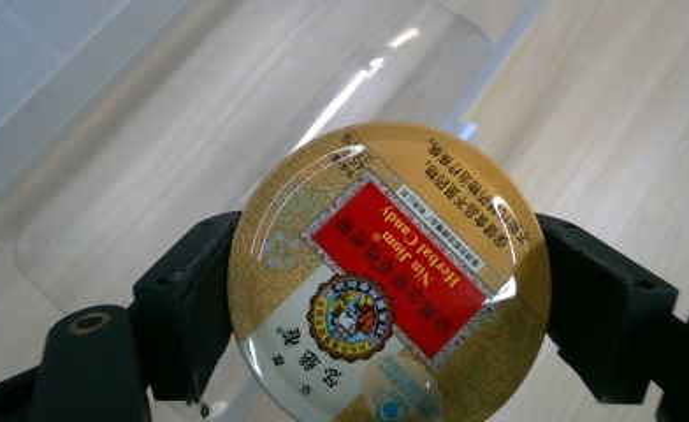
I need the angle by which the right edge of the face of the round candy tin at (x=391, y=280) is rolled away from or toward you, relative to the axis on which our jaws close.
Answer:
Away by 1 degree
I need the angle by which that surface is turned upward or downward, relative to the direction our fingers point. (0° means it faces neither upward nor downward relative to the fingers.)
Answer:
Up by 22 degrees
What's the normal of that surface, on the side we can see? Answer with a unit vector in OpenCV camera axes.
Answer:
x=0.00, y=-0.08, z=-1.00
